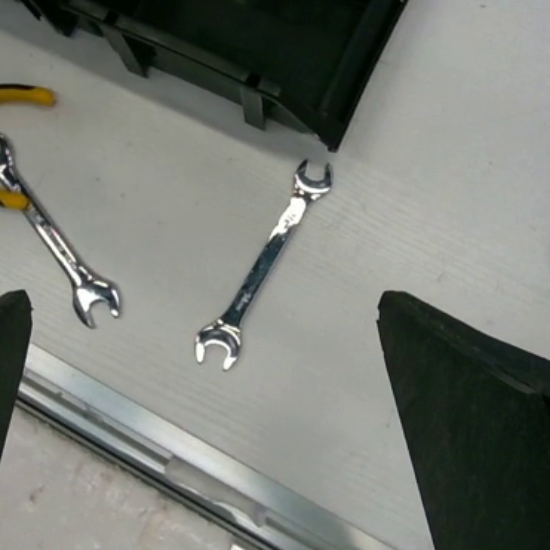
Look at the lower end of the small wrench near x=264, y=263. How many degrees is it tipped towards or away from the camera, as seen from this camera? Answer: Towards the camera by 3 deg
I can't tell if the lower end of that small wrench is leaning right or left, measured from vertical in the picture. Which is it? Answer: Left
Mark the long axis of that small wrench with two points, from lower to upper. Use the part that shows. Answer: x=206, y=366 and x=322, y=160
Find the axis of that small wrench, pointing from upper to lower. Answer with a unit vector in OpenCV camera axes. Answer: x=-0.49, y=0.87, z=-0.05
